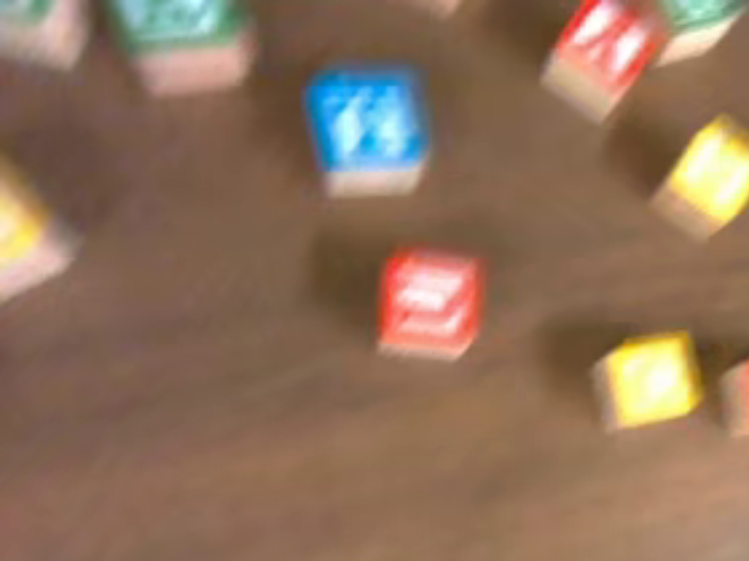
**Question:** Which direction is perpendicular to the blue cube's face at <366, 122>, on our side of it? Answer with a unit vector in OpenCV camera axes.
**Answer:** (0.00, -0.21, -0.98)

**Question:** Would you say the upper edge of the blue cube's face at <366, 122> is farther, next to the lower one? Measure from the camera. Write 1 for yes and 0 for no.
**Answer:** 1

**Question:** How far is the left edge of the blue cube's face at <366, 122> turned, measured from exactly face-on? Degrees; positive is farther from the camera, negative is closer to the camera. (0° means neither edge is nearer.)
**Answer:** -1

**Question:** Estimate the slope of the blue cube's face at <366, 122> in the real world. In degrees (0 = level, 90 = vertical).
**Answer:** 0°

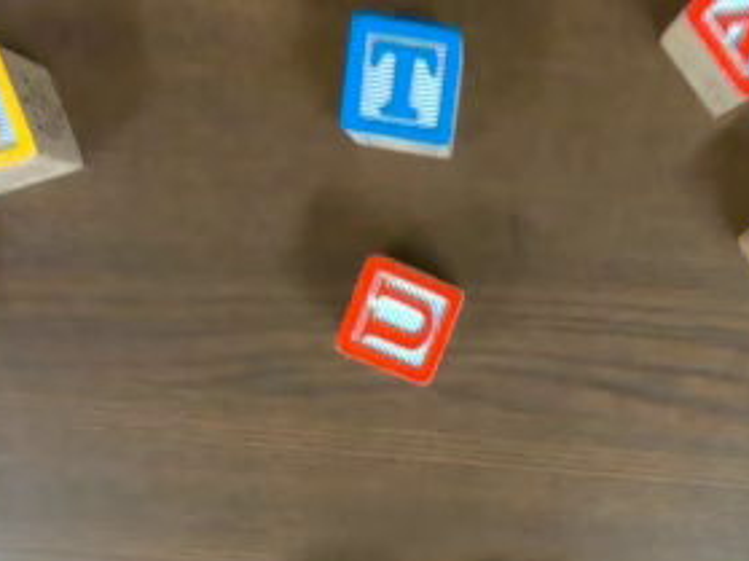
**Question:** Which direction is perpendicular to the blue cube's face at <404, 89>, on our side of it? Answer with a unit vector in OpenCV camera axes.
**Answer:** (-0.11, 0.02, -0.99)

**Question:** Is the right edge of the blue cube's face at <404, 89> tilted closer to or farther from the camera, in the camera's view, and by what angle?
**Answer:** closer by 4°

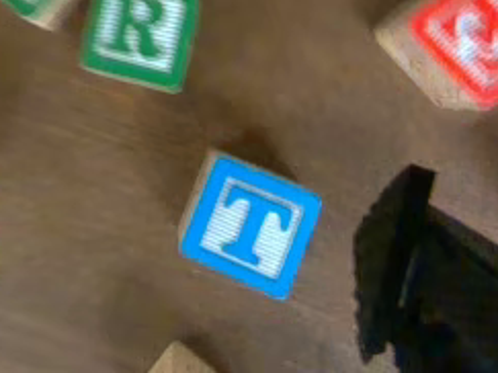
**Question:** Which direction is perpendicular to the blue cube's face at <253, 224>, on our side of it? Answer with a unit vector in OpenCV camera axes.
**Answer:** (0.10, 0.12, -0.99)

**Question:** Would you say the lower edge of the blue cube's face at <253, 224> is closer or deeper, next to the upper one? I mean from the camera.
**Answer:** deeper

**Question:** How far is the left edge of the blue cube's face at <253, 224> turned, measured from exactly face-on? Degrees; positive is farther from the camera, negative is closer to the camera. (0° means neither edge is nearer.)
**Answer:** -6

